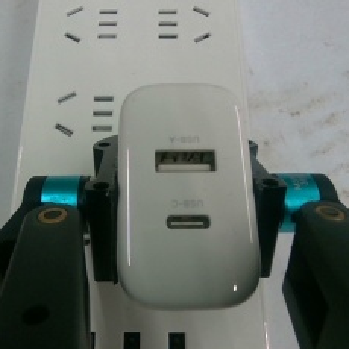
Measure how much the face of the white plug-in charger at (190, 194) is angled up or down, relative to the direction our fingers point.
35 deg up
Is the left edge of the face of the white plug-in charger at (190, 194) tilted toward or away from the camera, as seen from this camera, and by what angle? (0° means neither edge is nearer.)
5 deg toward the camera
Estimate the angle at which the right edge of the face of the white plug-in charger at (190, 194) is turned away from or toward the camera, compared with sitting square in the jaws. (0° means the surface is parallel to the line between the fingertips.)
3 deg toward the camera
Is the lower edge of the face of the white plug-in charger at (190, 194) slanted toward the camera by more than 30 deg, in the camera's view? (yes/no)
no
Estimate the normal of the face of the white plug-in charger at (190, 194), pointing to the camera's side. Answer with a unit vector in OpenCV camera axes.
[0.04, -0.32, -0.95]
